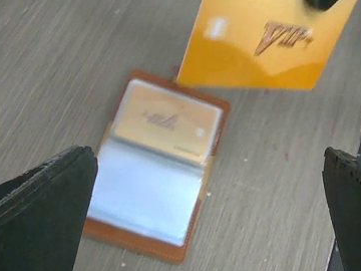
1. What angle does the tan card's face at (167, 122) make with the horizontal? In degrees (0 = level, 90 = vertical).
0 deg.
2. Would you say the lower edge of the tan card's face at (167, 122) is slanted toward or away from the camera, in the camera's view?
Toward.
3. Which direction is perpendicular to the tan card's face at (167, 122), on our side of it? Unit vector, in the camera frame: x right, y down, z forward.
x=0.10, y=-0.28, z=-0.95
